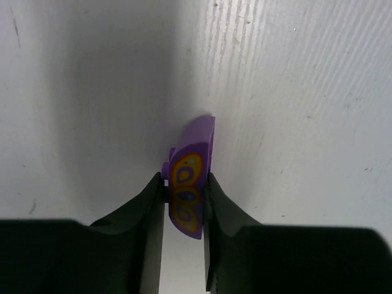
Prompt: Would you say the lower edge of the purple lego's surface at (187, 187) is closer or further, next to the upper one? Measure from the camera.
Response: Further.

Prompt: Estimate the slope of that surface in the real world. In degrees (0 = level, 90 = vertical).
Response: 11 degrees.

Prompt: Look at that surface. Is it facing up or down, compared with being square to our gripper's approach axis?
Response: Up.

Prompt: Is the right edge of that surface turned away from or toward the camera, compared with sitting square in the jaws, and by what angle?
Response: 0 degrees.

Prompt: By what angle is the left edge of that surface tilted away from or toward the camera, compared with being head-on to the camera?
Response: 2 degrees away.

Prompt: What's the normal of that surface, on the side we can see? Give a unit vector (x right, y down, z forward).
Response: (0.00, 0.33, -0.94)

